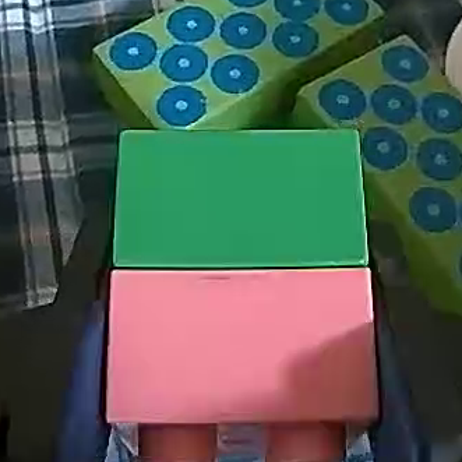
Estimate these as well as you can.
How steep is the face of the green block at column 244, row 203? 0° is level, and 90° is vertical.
6°
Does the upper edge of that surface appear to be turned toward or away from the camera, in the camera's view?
away
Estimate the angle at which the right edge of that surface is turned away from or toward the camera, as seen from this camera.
0°
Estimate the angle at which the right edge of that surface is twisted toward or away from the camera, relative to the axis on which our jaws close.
toward by 1°
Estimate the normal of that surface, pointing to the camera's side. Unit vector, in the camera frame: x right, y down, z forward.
(-0.01, -0.35, -0.94)
